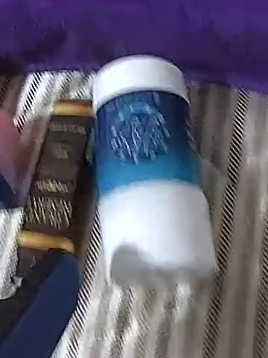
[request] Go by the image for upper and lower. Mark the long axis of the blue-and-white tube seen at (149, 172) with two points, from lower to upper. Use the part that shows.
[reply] (163, 289) and (140, 56)
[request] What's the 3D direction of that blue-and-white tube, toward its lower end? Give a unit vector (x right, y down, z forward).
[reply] x=0.07, y=0.92, z=-0.37
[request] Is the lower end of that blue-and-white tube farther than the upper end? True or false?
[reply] False
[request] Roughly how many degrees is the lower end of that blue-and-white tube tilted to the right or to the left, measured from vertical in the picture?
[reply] 6 deg right
